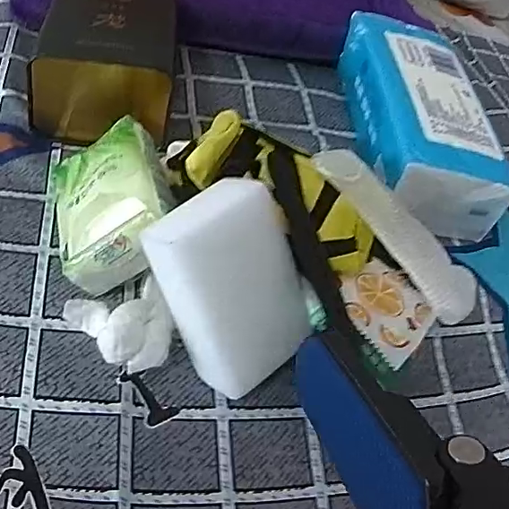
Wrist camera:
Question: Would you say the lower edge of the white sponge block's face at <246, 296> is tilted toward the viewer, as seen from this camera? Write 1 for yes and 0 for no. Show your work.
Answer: Normal (right, down, forward): (0.62, 0.18, -0.76)
Result: 0

